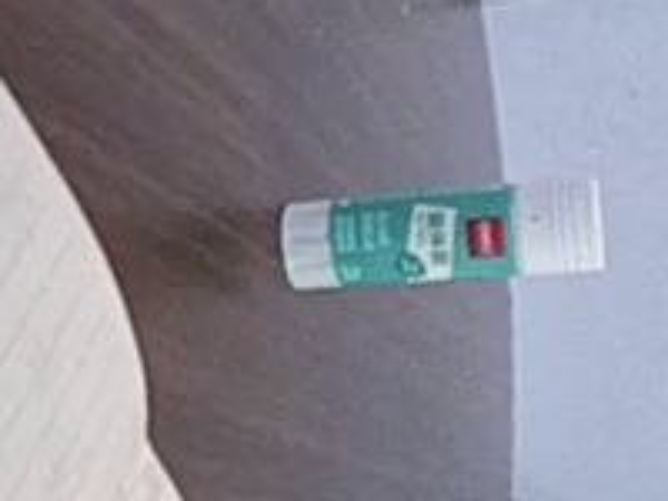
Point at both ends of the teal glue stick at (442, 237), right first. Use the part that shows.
(602, 225) and (284, 251)

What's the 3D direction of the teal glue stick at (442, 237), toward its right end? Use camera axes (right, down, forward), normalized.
(0.96, -0.09, -0.26)

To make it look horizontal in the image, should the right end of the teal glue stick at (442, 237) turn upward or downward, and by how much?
Turn it downward by 5°

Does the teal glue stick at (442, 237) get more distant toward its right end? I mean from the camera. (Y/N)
N

